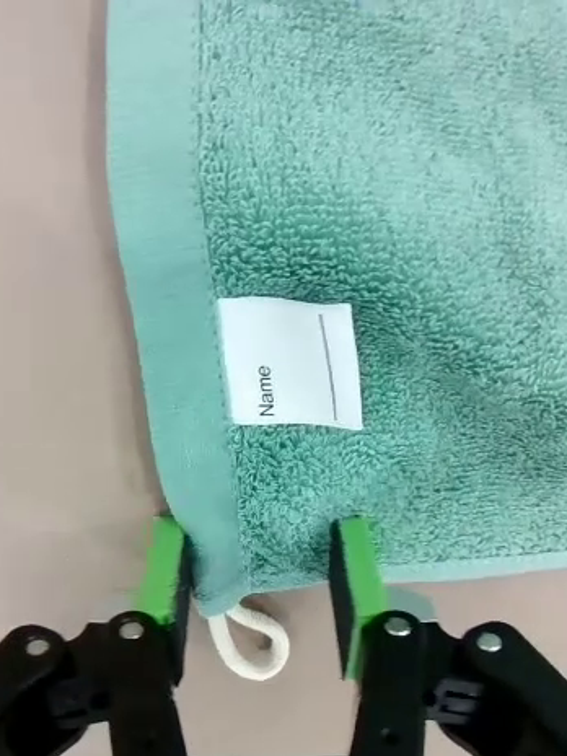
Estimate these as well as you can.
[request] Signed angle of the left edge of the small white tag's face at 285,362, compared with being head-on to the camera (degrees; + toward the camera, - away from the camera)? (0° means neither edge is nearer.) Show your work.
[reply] Normal (right, down, forward): x=0.06, y=0.34, z=-0.94
Result: 4
